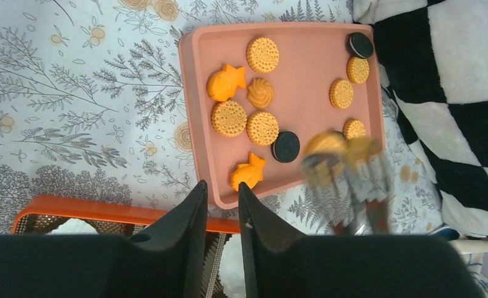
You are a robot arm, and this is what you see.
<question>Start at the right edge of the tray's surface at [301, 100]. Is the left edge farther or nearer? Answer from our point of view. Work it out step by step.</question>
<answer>Normal (right, down, forward): (0.50, 0.06, -0.86)
Result: Nearer</answer>
